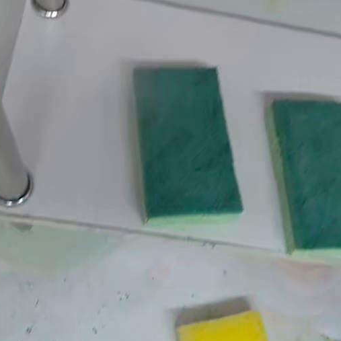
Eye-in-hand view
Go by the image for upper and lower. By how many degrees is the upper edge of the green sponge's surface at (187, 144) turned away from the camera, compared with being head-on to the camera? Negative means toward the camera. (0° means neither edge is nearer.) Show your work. Normal (right, down, forward): (0.17, -0.41, -0.90)
Result: 28
